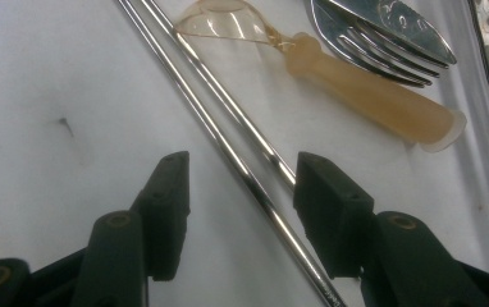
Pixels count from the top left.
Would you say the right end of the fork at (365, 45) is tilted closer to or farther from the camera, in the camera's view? farther
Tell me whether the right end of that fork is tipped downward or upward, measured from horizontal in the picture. down
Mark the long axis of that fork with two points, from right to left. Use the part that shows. (429, 85) and (306, 9)
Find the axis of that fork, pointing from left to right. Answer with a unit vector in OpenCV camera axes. (0.86, 0.50, 0.12)
